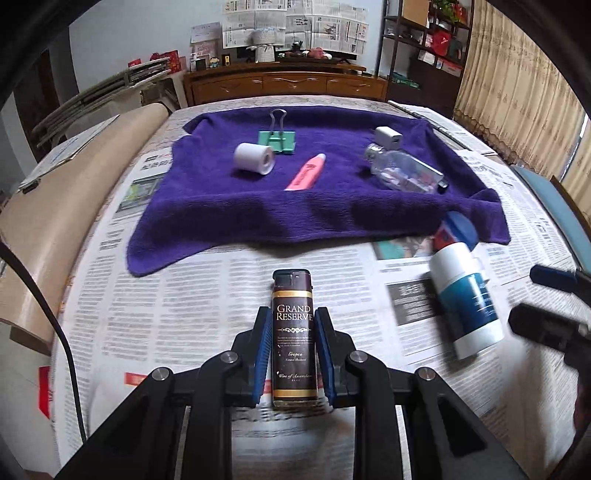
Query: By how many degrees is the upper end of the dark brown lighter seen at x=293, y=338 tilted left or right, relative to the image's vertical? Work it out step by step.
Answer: Ends: upper x=292, y=269; lower x=293, y=406
Result: 0°
